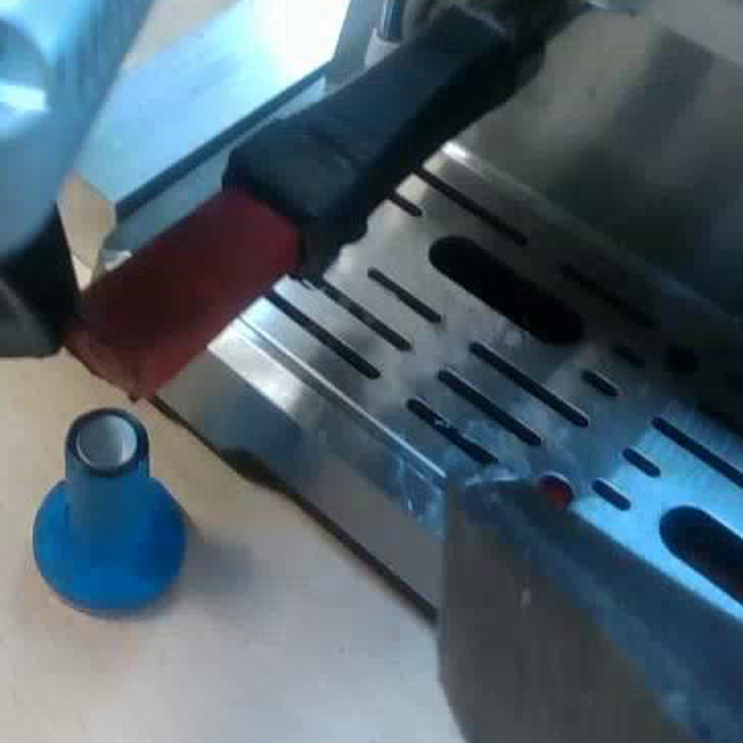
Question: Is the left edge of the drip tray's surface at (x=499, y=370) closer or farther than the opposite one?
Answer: closer

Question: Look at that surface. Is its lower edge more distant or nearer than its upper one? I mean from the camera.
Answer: nearer

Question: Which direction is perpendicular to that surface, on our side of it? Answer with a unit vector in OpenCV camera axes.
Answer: [0.15, -0.56, -0.82]

